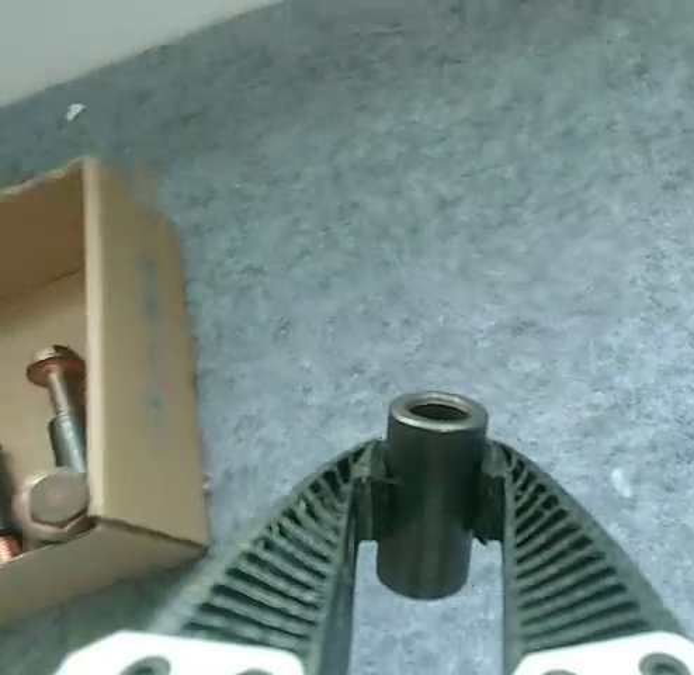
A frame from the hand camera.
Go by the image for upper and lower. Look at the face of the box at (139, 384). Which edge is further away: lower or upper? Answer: the upper edge
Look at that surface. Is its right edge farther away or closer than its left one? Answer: farther away
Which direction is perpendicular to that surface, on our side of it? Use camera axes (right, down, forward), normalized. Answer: x=0.90, y=-0.37, z=-0.23
